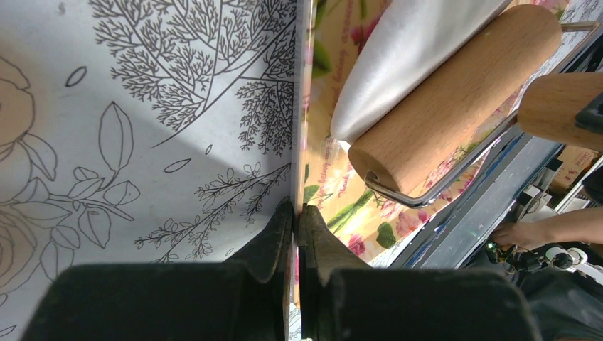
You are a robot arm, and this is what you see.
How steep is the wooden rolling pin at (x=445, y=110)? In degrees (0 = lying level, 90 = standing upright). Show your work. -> Ends: right (x=549, y=11); left (x=367, y=183)
Axis, left to right (right, down, forward): [0.74, -0.65, 0.16]
Up: [0.60, 0.53, -0.60]
Result: 0 deg
